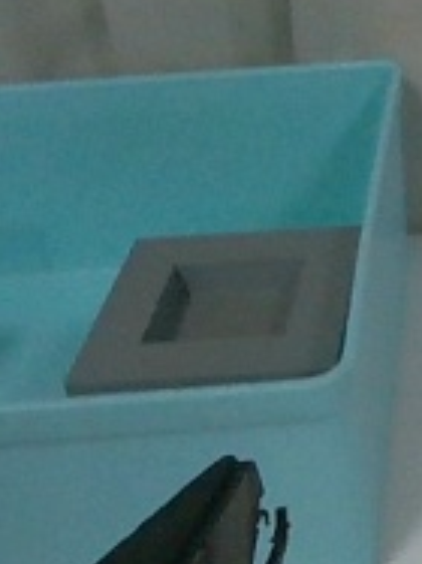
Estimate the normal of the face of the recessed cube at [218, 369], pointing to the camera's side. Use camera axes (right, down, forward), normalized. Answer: x=-0.18, y=-0.82, z=-0.54
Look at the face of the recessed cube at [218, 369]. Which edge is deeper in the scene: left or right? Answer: left
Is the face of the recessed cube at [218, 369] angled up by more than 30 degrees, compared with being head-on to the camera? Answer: yep
